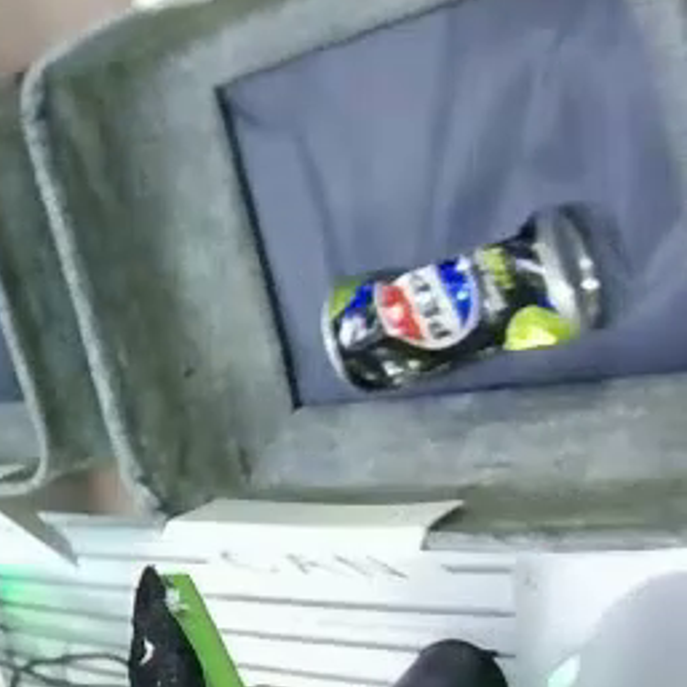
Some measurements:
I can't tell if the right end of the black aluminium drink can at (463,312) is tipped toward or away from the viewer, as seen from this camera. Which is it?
Toward the viewer
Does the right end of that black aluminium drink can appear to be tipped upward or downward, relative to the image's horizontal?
Upward
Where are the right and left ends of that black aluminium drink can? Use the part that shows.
(596,270) and (328,353)
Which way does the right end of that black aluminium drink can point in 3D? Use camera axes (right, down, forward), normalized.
(0.81, -0.24, -0.53)
